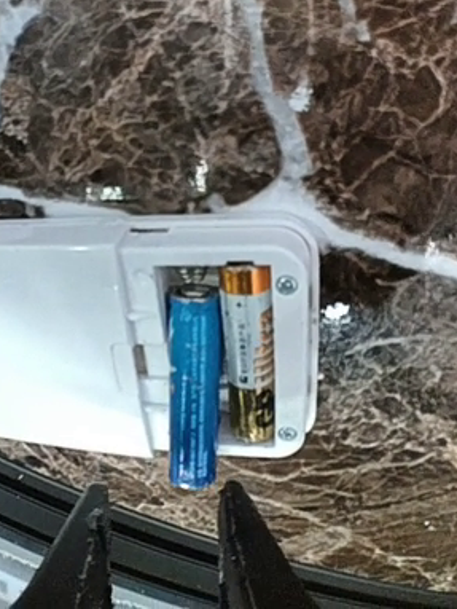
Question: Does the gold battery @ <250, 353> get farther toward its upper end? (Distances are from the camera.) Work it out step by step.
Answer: Ends: upper <246, 264>; lower <252, 442>
Axis, lower to upper (right, down, forward): (-0.06, -0.85, -0.52)
Result: No

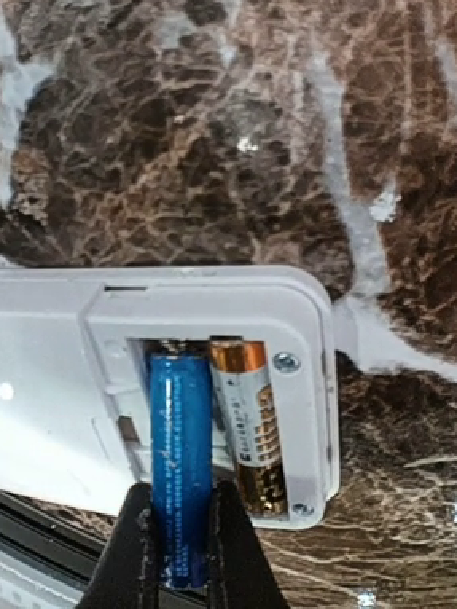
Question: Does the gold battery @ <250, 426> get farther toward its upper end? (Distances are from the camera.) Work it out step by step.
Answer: Ends: upper <230, 336>; lower <270, 517>
Axis, lower to upper (right, down, forward): (-0.18, -0.82, -0.54)
Result: No

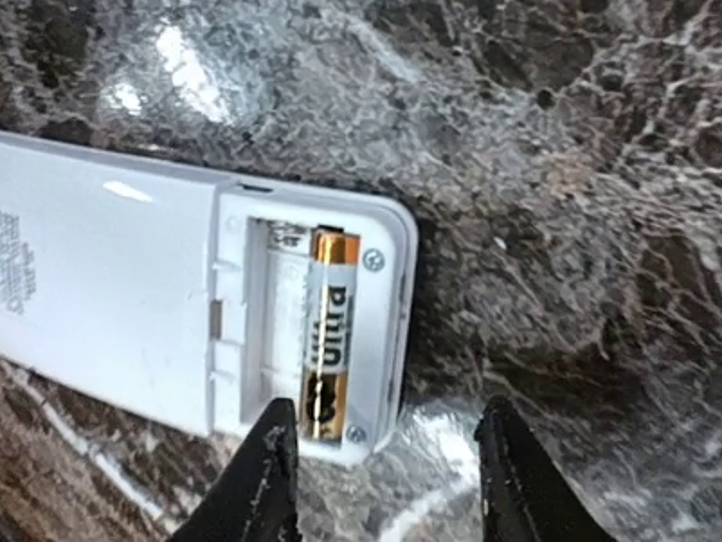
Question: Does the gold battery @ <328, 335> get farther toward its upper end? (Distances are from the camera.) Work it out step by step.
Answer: Ends: upper <337, 231>; lower <320, 441>
Axis, lower to upper (right, down, forward): (0.09, -0.96, -0.28)
Result: No

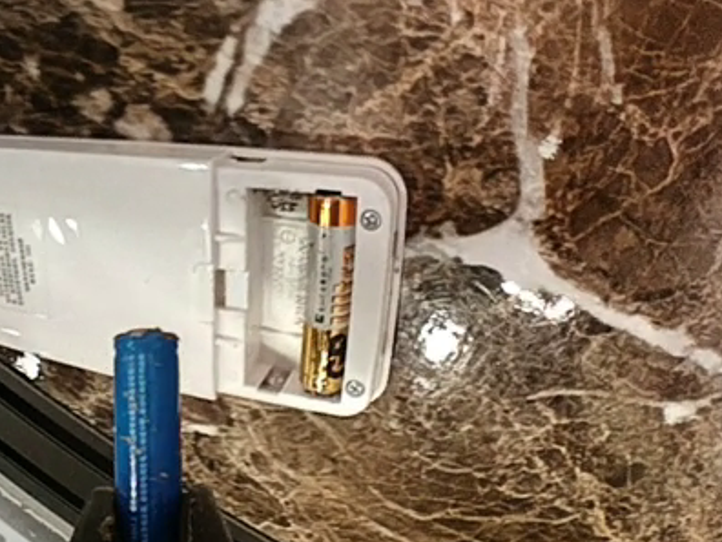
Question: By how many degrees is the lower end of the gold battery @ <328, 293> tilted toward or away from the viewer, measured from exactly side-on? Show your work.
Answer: Ends: lower <319, 393>; upper <335, 193>
Axis, upper to lower (right, down, forward): (-0.08, 0.91, 0.40)
Result: Away from the viewer by 27°

